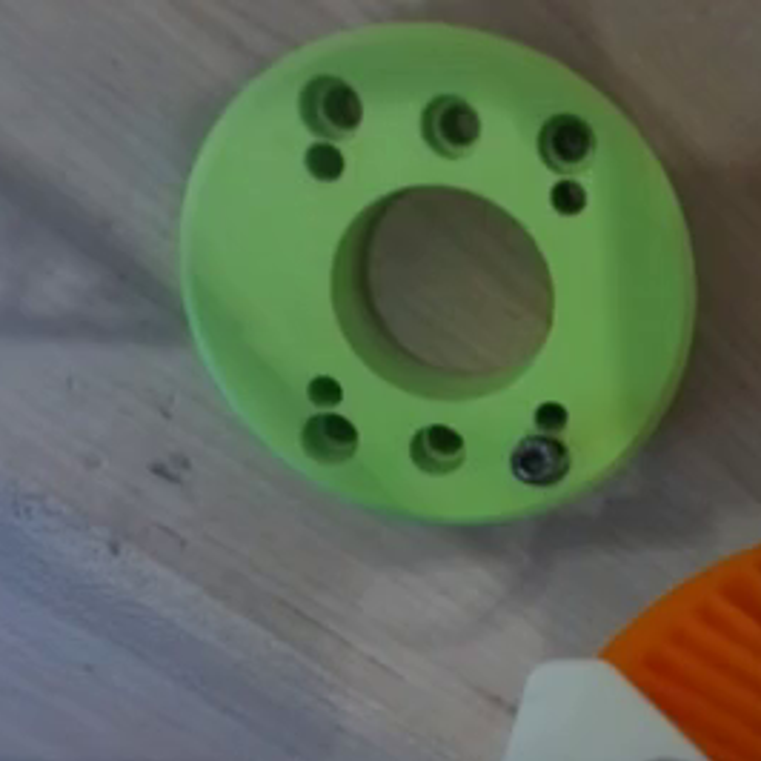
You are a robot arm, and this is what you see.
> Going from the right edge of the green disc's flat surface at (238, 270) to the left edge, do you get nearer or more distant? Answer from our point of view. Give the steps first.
Normal (right, down, forward): [-0.17, 0.27, -0.95]
Result: more distant
